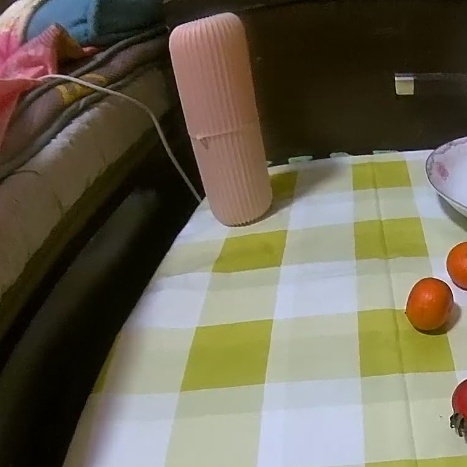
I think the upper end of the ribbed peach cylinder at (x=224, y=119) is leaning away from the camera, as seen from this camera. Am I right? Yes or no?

no

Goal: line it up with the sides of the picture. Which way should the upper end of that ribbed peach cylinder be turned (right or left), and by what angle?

turn it 11 deg right

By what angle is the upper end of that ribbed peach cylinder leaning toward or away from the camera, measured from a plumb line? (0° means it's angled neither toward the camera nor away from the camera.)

1 deg away

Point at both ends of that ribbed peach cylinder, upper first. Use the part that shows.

(x=207, y=16) and (x=246, y=223)

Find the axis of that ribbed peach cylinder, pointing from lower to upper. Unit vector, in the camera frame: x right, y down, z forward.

x=-0.24, y=-0.84, z=-0.48

